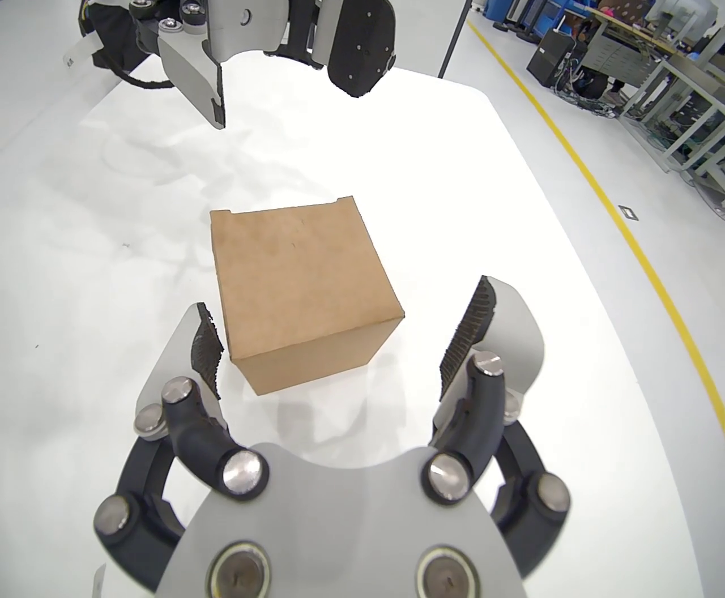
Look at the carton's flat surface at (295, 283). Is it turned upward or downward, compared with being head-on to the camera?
Upward.
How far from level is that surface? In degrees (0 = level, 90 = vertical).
2 degrees.
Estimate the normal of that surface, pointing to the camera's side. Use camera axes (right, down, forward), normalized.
[0.18, -0.44, -0.88]
